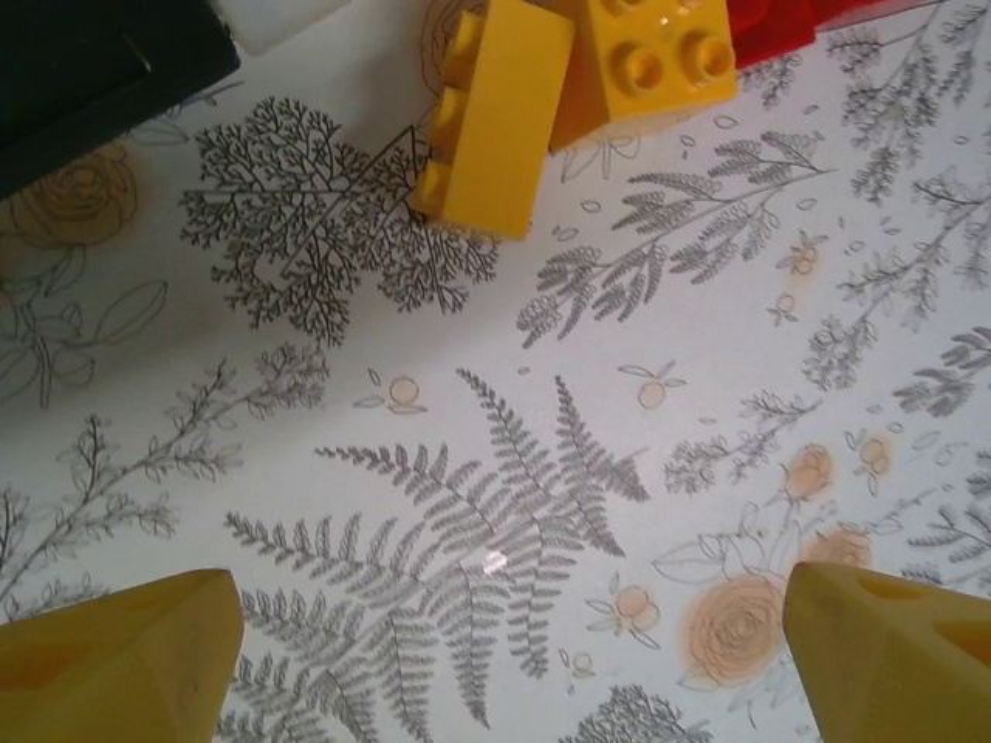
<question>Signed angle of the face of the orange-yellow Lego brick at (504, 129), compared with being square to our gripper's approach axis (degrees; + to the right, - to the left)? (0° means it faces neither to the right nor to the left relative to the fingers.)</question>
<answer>14</answer>
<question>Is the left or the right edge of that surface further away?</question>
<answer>Right.</answer>
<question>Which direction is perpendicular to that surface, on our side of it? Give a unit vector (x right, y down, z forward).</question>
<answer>x=0.21, y=0.16, z=-0.96</answer>
